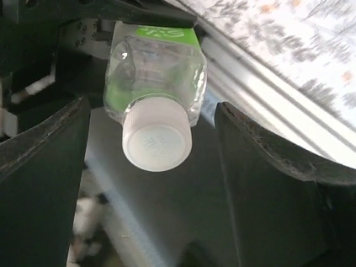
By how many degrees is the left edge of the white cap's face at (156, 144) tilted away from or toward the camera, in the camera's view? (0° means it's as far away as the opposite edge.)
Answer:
2° toward.
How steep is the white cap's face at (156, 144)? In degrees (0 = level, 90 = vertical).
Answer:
52°.
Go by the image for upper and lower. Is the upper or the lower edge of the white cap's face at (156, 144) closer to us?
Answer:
Upper.
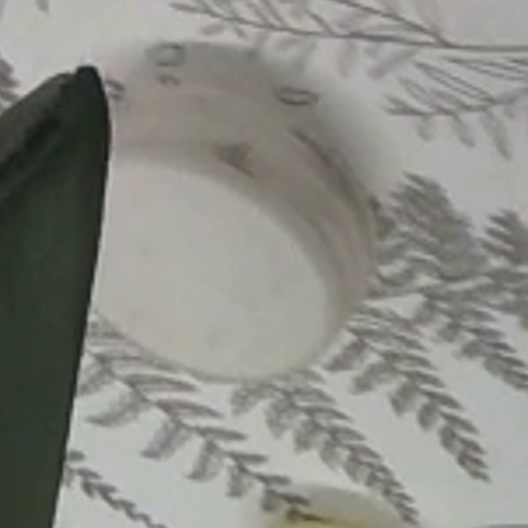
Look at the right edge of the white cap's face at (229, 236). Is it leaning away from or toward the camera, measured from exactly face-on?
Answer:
Toward.
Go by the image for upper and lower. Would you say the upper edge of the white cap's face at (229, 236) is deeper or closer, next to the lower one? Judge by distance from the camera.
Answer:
Closer.
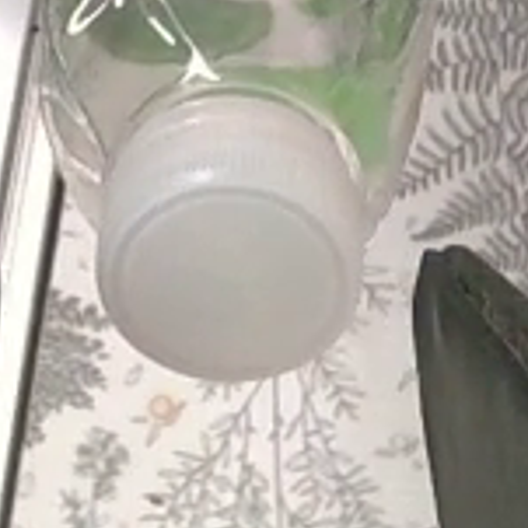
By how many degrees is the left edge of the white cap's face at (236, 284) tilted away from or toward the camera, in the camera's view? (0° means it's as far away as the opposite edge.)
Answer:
5° toward.
